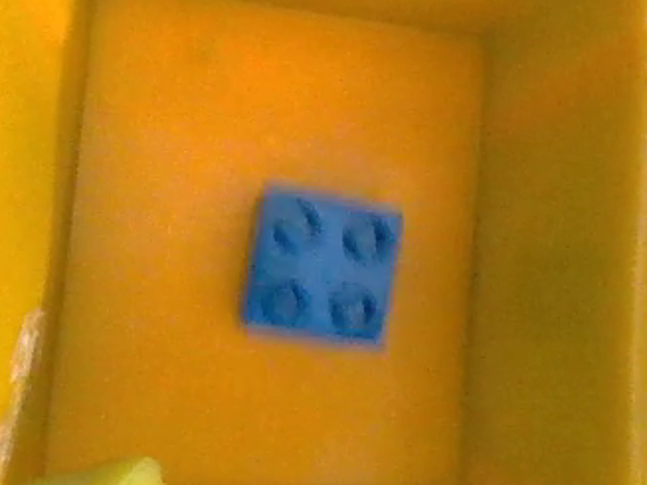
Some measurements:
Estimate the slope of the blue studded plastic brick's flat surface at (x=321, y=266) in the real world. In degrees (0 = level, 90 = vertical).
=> 8°.
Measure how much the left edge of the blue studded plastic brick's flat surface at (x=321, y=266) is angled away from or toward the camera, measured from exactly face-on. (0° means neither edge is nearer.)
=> 4° toward.
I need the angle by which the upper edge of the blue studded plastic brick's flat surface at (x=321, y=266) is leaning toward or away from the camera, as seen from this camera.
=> 6° toward.
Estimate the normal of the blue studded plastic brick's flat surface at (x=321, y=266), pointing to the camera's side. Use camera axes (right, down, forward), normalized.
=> [0.07, 0.07, -1.00]
